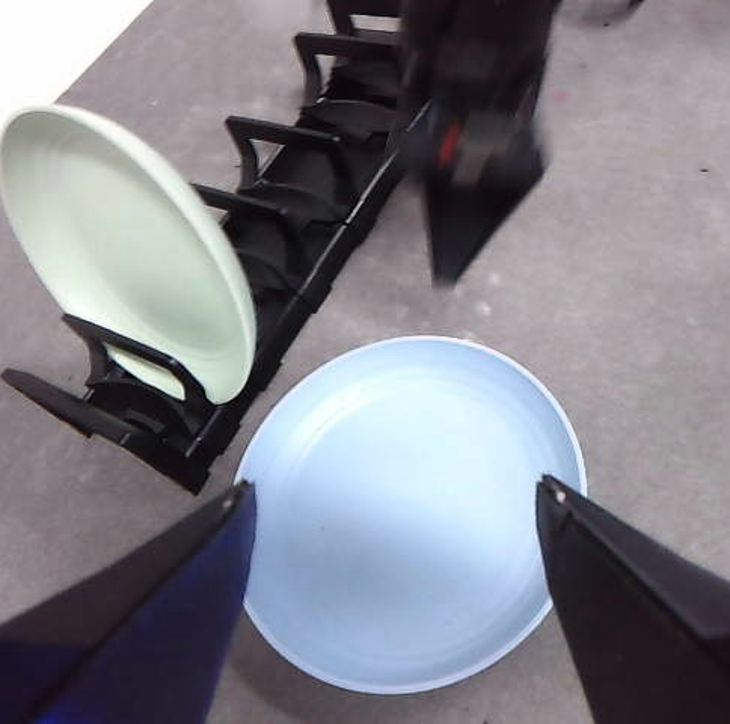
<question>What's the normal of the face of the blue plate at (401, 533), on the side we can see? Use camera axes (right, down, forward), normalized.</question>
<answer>x=-0.33, y=-0.48, z=-0.81</answer>
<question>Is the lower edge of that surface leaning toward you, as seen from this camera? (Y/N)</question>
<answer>Y</answer>
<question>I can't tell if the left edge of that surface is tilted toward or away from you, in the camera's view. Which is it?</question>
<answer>Away</answer>
